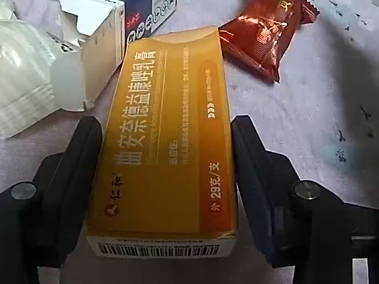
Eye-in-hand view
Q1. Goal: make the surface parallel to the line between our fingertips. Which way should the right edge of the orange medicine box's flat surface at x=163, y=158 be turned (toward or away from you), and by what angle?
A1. Turn it 8° away from me

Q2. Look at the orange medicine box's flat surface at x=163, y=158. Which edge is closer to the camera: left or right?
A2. Right

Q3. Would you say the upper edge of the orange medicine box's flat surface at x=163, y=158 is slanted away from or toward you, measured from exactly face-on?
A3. Away

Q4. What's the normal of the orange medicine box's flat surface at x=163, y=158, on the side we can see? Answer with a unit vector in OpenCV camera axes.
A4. (-0.09, -0.65, -0.76)

